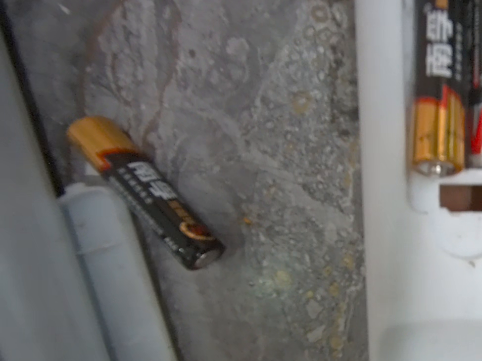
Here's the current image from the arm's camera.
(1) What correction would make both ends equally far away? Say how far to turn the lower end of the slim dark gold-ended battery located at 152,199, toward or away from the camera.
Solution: Turn it away from the camera by 30 deg.
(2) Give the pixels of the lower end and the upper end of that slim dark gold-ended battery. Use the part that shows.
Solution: 208,264 and 83,118
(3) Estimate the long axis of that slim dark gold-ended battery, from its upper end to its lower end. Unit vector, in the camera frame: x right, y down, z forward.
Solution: x=0.54, y=0.72, z=-0.44
